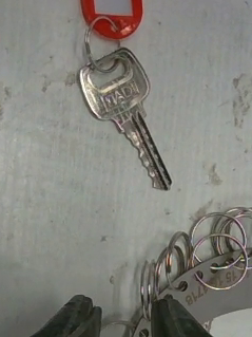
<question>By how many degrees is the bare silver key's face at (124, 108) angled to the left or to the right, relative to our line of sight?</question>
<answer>Right by 27 degrees</answer>
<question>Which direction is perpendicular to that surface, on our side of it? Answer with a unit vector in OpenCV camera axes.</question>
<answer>x=0.45, y=-0.05, z=-0.89</answer>
